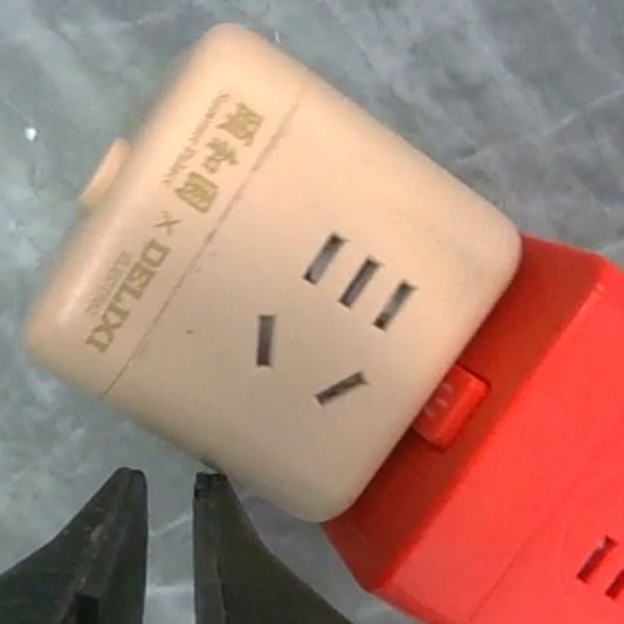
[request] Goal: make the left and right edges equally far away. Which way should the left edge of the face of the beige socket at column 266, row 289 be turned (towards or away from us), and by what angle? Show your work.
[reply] Normal (right, down, forward): (0.20, 0.18, -0.96)
Result: turn it away from us by 9 degrees
